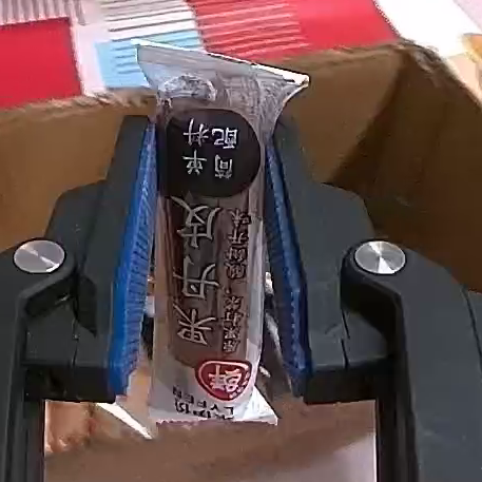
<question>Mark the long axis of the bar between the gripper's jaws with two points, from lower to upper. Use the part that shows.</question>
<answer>(x=197, y=423) and (x=224, y=50)</answer>
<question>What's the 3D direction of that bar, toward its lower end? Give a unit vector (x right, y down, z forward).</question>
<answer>[-0.07, 0.98, 0.21]</answer>
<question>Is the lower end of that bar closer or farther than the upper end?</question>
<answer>Farther.</answer>
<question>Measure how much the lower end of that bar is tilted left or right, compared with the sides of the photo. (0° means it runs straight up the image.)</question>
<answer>Left by 4 deg.</answer>
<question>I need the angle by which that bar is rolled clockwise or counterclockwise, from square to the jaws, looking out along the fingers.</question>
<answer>Clockwise by 4 deg.</answer>
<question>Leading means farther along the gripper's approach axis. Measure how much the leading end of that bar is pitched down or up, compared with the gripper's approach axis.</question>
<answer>Up by 63 deg.</answer>
